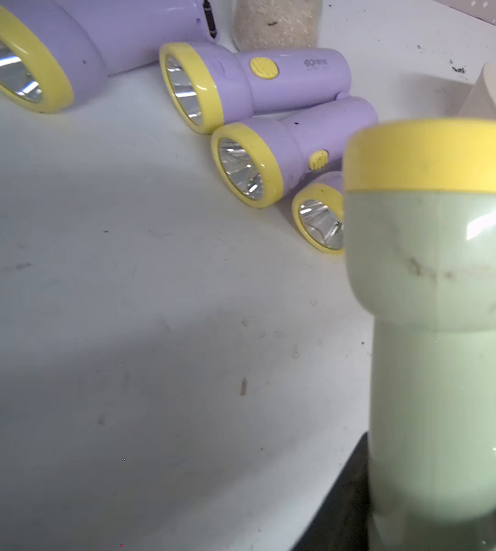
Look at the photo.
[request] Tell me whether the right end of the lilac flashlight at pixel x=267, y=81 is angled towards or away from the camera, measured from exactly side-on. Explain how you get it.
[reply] Ends: right x=350, y=74; left x=168, y=90
Axis, left to right (right, down, forward): [0.82, -0.48, 0.30]
Result: away
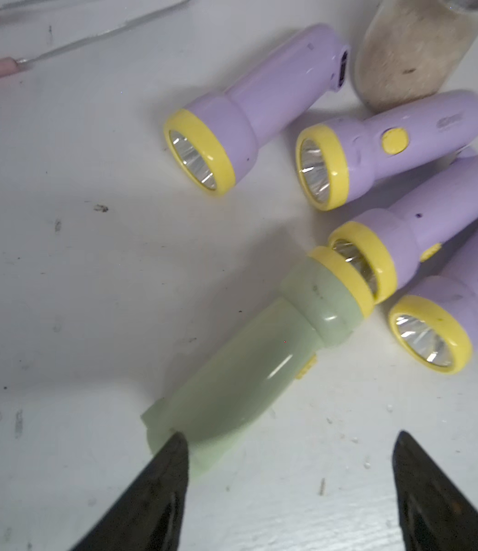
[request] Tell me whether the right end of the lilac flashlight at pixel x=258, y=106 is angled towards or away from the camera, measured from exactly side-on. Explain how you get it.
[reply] Ends: right x=343, y=35; left x=183, y=170
Axis, left to right (right, down, forward): [0.67, -0.70, 0.24]
Result: away
